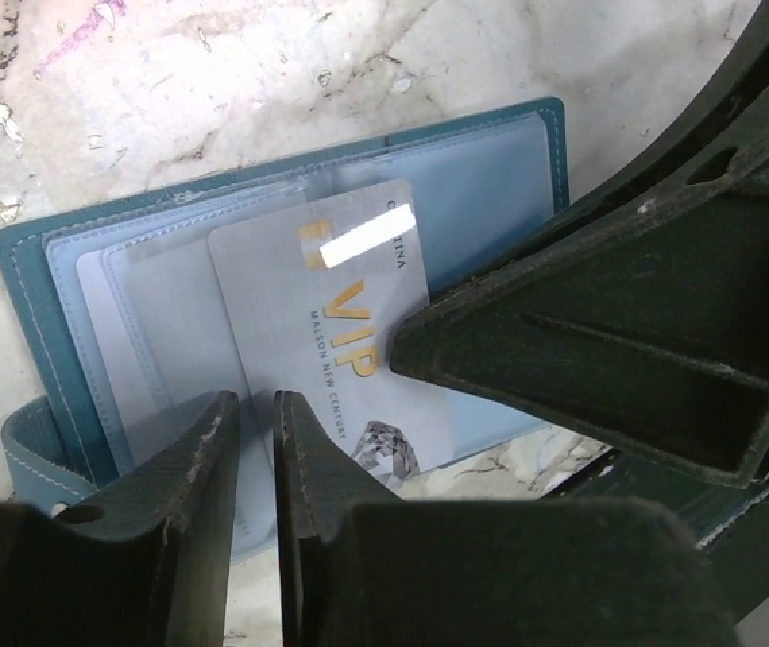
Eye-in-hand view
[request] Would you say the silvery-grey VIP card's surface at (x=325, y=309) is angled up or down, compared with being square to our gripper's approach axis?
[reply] up
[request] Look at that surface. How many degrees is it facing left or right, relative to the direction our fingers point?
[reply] 16° right
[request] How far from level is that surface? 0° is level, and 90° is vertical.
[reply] 6°
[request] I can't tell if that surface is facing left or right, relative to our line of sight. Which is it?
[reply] right
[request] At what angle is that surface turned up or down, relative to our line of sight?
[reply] 12° down
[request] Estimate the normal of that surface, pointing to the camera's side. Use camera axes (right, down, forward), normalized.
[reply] x=0.39, y=0.22, z=-0.89
